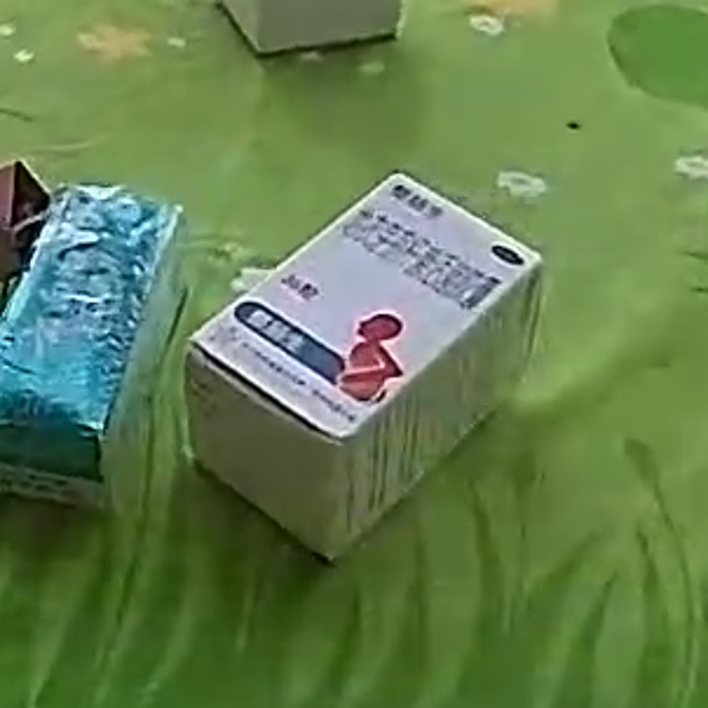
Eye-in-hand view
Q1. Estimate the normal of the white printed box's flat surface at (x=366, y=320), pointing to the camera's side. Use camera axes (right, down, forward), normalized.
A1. (0.03, -0.66, -0.75)

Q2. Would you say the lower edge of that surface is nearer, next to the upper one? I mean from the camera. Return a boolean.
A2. True

